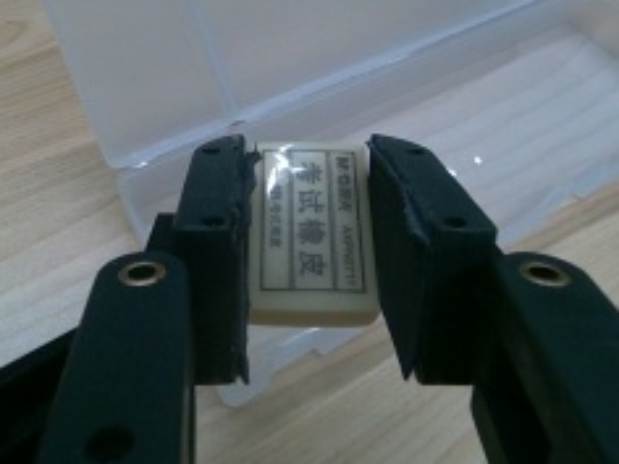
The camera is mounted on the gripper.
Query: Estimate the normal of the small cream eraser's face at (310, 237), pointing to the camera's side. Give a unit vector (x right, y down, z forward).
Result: x=0.14, y=-0.47, z=-0.87
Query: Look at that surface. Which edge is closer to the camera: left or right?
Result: The left edge.
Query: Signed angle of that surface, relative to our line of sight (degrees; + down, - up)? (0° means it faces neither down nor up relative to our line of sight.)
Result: -28
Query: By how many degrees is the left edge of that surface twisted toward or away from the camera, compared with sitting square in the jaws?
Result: Toward the camera by 3°.
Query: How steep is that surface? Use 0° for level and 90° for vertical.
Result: 1°.
